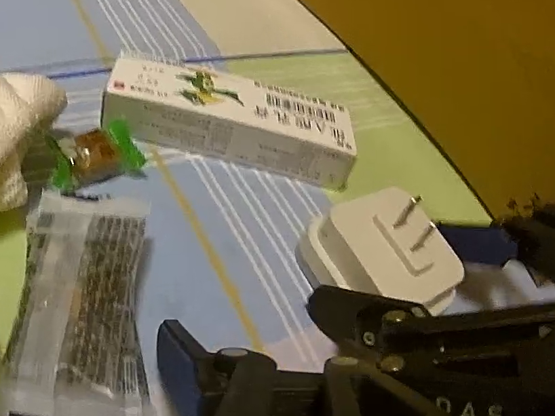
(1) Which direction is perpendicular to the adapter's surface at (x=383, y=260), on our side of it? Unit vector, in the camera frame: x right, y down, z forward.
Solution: [0.33, -0.62, -0.71]
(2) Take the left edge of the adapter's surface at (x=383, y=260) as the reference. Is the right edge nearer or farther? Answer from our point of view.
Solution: farther
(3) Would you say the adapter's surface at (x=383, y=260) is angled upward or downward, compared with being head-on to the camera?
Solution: up
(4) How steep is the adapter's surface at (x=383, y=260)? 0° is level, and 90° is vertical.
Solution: 2 deg
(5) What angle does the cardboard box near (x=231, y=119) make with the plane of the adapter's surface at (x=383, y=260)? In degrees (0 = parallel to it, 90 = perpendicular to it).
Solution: 0 deg
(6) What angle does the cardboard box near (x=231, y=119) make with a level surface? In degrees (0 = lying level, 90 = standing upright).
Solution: 2 deg
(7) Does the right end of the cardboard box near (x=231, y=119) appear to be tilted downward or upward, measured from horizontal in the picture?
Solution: down
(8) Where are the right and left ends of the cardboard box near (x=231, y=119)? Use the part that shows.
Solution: (x=356, y=153) and (x=105, y=89)
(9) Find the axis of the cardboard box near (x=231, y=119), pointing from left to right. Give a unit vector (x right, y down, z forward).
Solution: [0.94, 0.23, 0.24]
